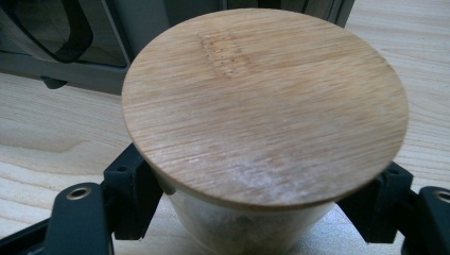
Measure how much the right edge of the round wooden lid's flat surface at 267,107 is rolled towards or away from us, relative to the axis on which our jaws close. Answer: Towards by 1°
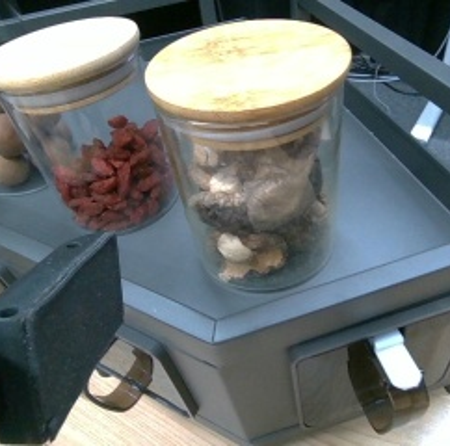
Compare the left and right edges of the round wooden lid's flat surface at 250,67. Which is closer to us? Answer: Right
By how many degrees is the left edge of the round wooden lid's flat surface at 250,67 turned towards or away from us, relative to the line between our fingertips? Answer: Away by 7°
